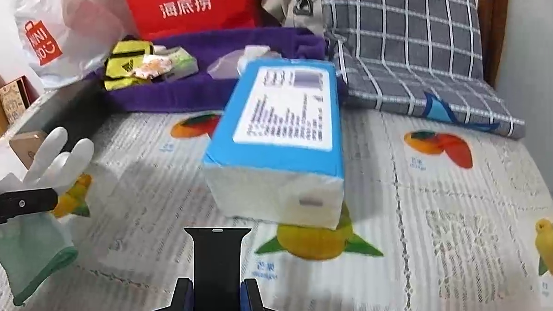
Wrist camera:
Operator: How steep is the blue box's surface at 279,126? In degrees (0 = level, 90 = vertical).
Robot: 2 degrees
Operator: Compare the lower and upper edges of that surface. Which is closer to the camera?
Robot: the lower edge
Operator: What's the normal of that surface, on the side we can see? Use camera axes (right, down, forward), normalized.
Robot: x=-0.04, y=-0.73, z=-0.68
